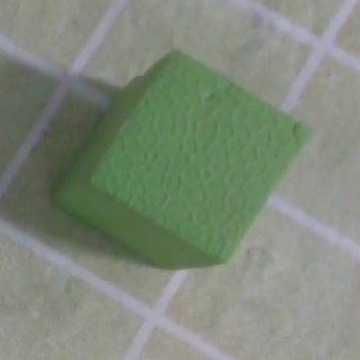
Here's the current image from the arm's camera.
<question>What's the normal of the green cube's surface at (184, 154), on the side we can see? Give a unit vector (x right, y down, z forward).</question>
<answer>x=0.35, y=-0.15, z=-0.92</answer>
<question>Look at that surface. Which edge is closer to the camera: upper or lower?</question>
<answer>Lower.</answer>
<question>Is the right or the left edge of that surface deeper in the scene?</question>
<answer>Right.</answer>
